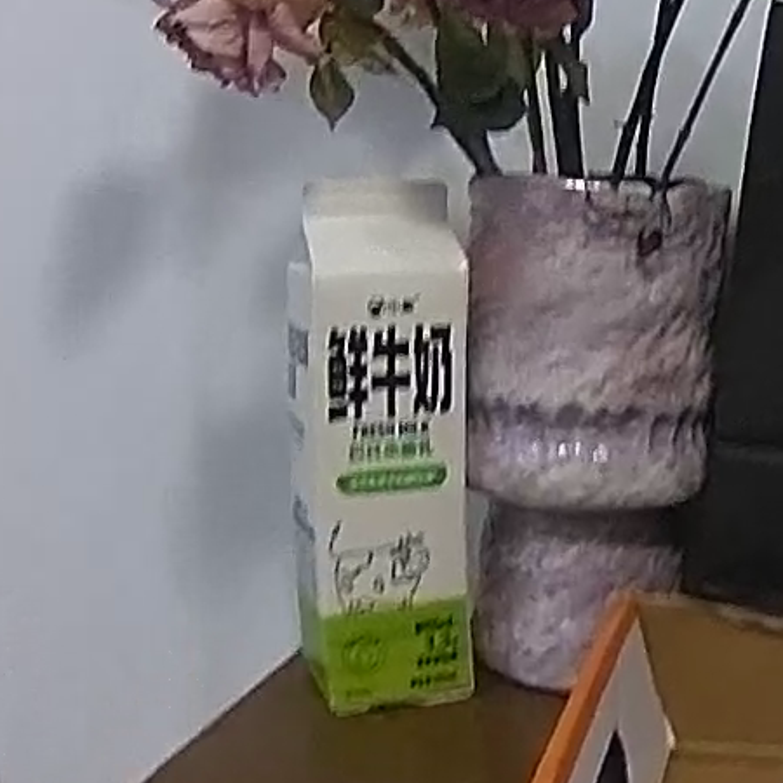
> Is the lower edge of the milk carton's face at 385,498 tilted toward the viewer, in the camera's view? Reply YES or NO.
NO
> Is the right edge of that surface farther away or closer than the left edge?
farther away
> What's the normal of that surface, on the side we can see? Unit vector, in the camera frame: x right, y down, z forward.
x=0.22, y=0.16, z=-0.96
